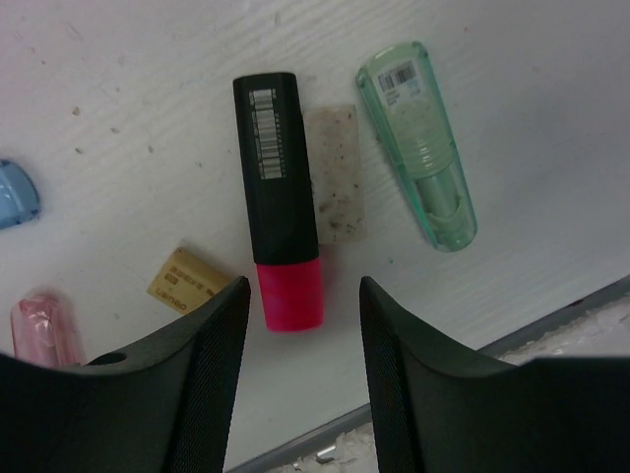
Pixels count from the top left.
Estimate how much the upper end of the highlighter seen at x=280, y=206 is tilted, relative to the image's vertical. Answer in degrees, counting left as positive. 10
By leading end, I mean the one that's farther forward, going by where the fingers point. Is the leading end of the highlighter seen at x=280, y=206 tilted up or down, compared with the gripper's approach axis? up
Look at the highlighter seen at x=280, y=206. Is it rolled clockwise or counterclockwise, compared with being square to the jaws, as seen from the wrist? counterclockwise
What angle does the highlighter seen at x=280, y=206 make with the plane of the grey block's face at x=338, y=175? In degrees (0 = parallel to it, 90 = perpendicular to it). 4°
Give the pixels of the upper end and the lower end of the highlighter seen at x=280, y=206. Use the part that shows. x=258, y=74 and x=301, y=331
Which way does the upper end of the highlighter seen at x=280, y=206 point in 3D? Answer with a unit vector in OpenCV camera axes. x=-0.15, y=-0.97, z=-0.21
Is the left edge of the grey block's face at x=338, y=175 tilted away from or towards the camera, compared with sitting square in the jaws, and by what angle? away by 1°
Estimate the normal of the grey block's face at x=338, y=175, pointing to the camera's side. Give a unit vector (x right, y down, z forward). x=-0.02, y=0.29, z=-0.96
